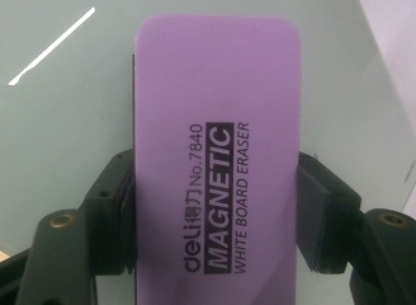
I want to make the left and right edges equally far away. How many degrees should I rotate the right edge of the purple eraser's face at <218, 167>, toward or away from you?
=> turn it toward me by 10°
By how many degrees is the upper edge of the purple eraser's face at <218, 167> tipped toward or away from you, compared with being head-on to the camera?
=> toward me by 4°
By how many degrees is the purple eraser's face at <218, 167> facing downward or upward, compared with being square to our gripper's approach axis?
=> upward by 16°
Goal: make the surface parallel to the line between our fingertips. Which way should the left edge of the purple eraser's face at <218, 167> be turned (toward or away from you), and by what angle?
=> turn it away from me by 3°
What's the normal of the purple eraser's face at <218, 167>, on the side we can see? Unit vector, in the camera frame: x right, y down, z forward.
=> [0.13, 0.02, -0.99]
